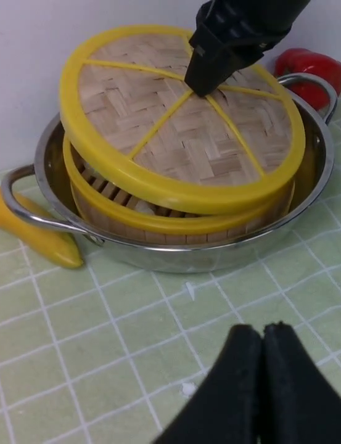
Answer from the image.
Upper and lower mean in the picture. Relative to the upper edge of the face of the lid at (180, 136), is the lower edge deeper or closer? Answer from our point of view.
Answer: Closer
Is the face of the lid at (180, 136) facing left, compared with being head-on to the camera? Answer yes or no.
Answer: No
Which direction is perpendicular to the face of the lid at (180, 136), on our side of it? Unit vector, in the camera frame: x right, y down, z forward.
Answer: x=0.21, y=-0.53, z=-0.82
